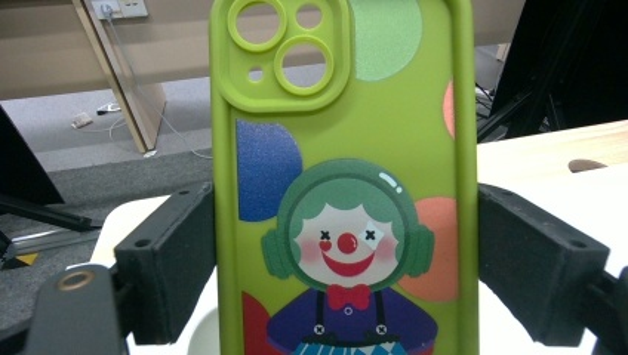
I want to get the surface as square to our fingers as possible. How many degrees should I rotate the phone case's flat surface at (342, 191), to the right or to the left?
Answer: turn it to the right by 2 degrees
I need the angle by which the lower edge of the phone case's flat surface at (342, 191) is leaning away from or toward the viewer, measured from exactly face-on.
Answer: away from the viewer by 3 degrees
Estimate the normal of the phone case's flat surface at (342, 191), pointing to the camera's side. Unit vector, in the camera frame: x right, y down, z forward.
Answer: (-0.03, 0.01, -1.00)
